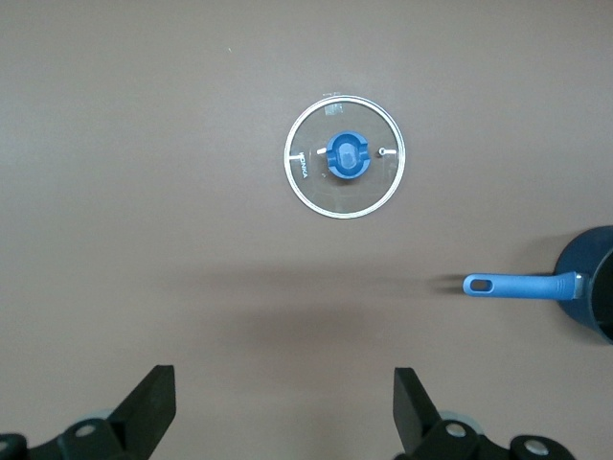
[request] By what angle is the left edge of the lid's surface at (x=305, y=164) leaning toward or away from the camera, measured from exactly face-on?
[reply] 0 degrees
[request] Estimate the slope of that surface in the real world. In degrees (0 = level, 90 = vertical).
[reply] 0 degrees
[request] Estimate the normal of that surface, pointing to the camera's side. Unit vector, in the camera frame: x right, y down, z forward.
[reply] (0.00, 0.12, -0.99)
